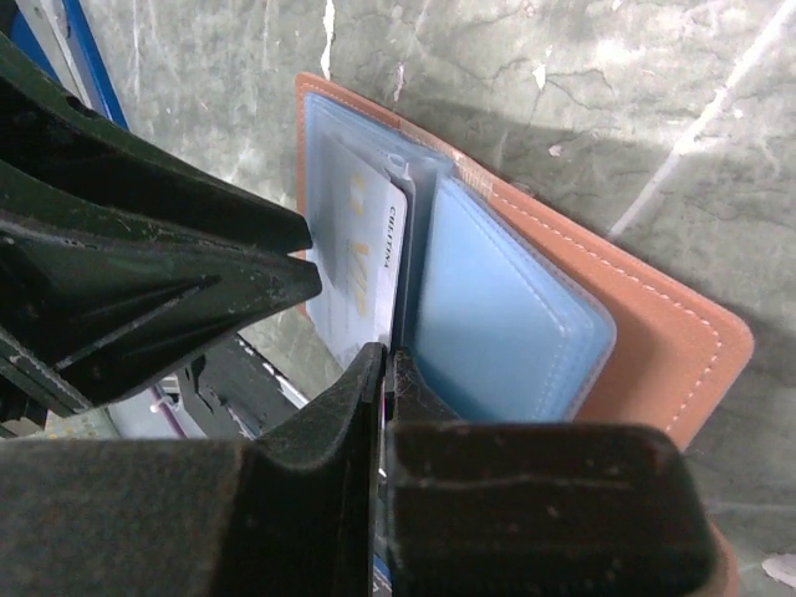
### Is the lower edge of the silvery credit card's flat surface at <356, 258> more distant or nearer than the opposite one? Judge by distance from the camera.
More distant.

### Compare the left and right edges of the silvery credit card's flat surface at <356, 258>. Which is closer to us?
The right edge.

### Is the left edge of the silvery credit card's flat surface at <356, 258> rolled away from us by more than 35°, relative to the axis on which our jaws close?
Yes.

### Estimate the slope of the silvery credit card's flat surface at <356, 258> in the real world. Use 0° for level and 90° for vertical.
11°.

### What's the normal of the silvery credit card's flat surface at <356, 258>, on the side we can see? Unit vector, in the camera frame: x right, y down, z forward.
x=-0.84, y=0.20, z=-0.51

